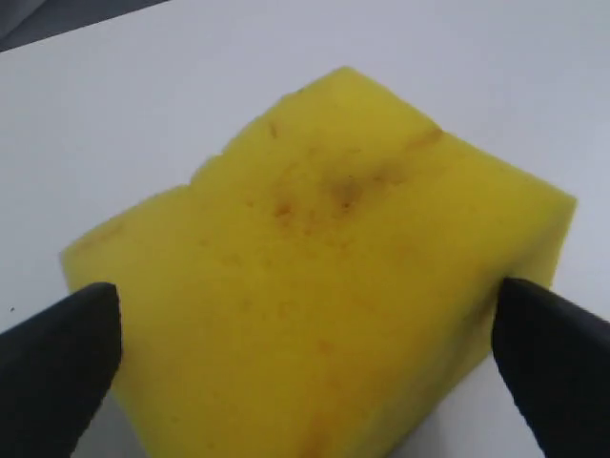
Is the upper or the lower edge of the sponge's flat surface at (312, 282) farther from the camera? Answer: Upper
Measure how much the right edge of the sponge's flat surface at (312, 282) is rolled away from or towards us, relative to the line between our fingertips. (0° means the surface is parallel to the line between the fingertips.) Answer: 12° towards
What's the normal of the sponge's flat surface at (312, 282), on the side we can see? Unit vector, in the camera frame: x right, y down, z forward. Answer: [-0.21, -0.53, -0.82]
